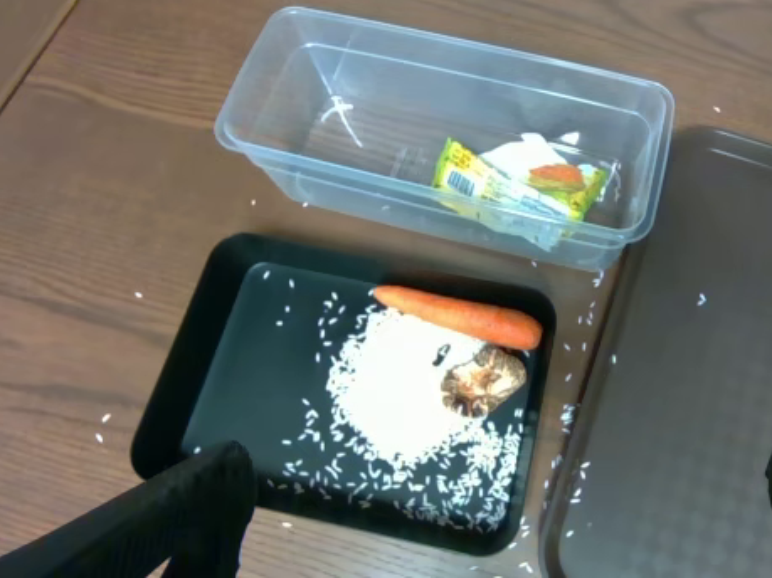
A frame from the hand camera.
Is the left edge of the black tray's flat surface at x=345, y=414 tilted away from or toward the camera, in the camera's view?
away from the camera
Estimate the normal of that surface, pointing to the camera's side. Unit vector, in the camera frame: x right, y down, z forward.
x=-0.22, y=-0.29, z=-0.93
